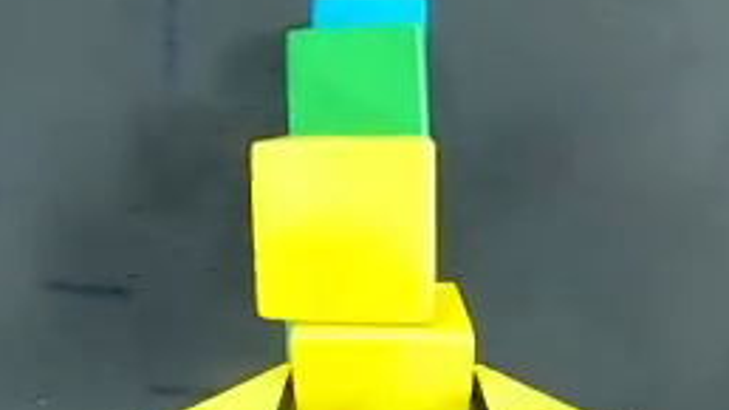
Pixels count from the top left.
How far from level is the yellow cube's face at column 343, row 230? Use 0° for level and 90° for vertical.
2°

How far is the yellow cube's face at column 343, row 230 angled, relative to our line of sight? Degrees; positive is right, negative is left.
-5

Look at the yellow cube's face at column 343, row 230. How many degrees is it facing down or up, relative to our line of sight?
12° down

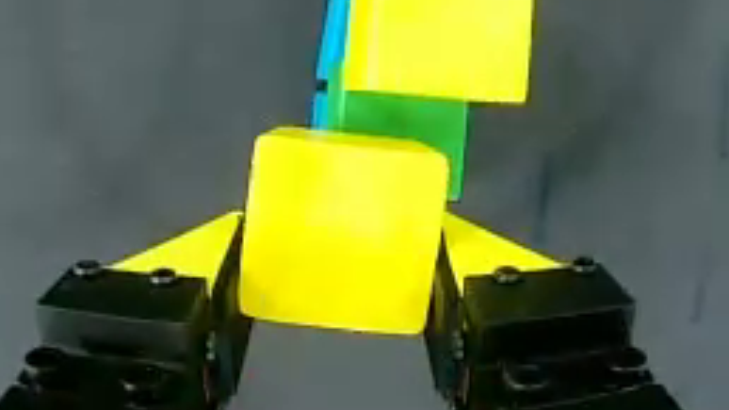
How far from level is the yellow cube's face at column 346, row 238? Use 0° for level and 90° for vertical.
7°

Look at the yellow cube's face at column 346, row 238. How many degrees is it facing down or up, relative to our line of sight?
18° down

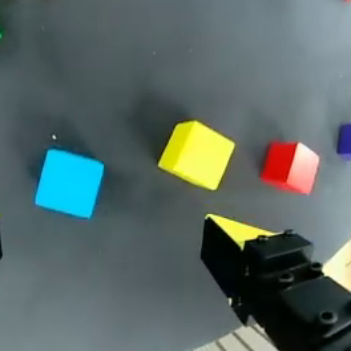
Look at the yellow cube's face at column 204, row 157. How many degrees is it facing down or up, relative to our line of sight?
1° down

